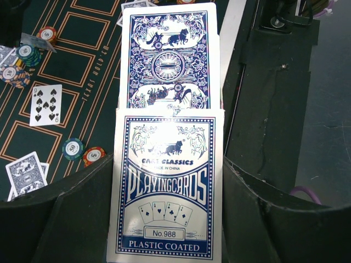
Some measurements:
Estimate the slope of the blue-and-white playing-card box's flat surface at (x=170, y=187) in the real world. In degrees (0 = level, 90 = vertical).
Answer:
5°.
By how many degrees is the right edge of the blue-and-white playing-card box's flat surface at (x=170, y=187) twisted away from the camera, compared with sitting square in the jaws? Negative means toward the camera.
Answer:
-5
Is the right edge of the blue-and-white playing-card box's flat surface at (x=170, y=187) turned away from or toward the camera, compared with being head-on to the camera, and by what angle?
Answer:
7° toward.
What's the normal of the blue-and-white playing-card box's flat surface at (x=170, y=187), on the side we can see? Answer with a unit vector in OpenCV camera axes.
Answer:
(-0.10, -0.20, -0.97)
